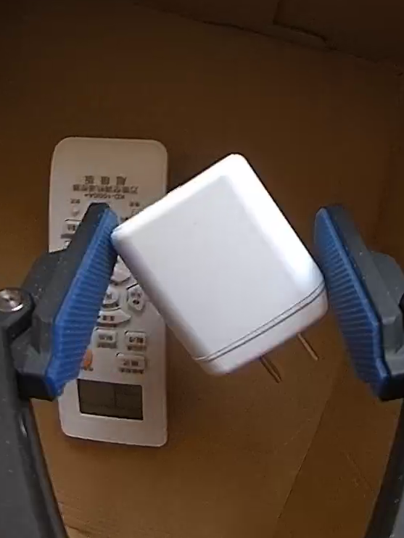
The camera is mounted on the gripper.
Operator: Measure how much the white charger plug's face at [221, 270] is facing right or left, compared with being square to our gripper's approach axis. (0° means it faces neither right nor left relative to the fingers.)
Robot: 2 deg left
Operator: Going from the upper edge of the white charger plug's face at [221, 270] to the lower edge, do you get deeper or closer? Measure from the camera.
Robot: Deeper
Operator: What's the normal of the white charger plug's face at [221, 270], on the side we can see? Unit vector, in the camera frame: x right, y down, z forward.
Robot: (-0.06, 0.15, -0.99)
